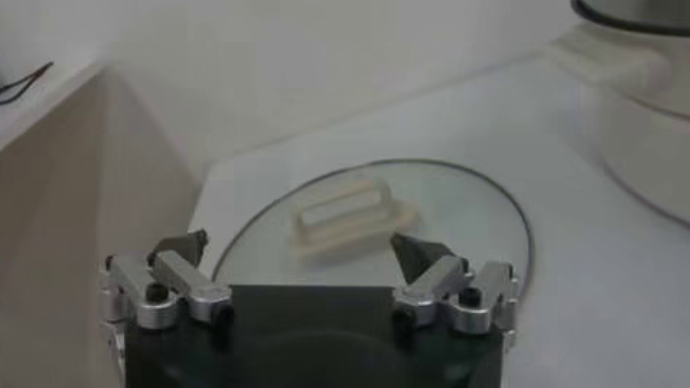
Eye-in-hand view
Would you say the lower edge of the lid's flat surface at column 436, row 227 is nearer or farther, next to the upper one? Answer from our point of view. Nearer
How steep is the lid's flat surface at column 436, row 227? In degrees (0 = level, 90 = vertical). 0 deg
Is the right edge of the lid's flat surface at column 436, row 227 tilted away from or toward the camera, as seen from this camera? Toward
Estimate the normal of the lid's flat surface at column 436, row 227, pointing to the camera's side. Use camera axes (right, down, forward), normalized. (-0.28, -0.79, -0.55)
